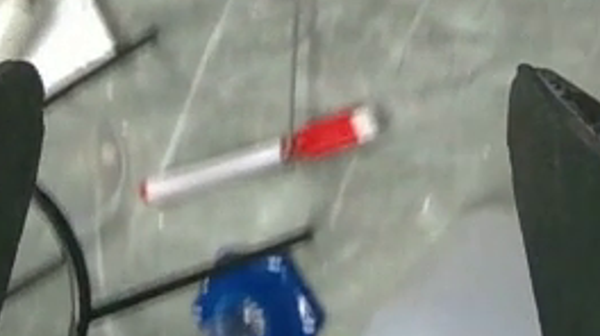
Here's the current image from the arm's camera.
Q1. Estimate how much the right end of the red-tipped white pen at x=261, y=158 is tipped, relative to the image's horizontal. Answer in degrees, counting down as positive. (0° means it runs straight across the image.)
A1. -18

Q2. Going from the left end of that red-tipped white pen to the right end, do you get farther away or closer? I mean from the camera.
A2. closer

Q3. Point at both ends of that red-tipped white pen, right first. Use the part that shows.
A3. x=378, y=120 and x=140, y=197

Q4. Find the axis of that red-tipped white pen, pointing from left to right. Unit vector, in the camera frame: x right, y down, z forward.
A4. (0.84, -0.26, -0.48)

